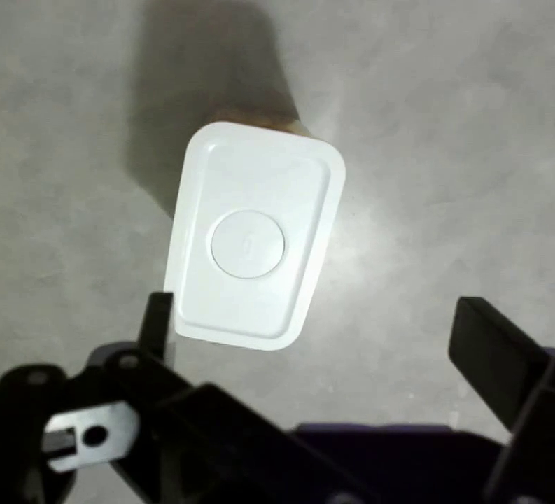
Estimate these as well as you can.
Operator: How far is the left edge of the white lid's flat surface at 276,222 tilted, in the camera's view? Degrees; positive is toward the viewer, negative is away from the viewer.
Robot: 4
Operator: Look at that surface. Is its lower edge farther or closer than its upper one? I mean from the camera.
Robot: Farther
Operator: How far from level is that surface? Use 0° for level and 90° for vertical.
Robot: 0°
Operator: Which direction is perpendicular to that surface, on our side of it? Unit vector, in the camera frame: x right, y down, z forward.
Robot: x=0.07, y=0.39, z=-0.92
